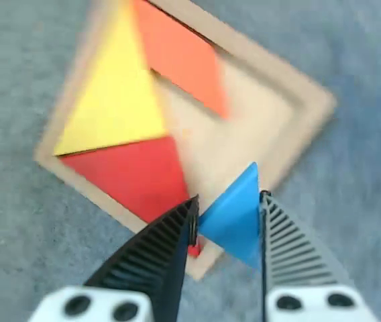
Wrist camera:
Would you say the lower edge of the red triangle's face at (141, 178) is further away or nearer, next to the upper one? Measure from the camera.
further away
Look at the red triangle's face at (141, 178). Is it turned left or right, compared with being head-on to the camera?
left
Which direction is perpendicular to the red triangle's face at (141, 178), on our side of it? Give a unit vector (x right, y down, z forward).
(-0.27, 0.22, -0.94)
